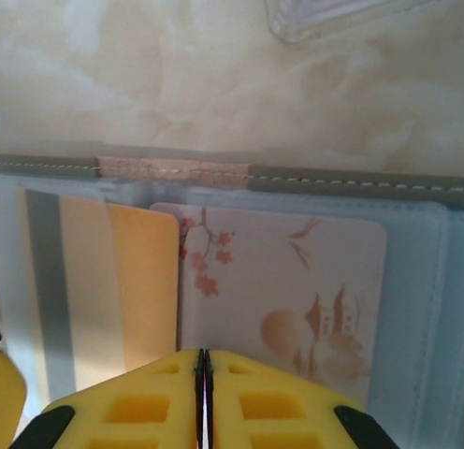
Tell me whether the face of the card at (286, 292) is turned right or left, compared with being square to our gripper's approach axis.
left

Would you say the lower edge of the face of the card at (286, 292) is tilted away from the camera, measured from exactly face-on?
yes

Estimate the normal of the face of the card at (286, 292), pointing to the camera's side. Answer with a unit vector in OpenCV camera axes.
(-0.26, 0.22, -0.94)

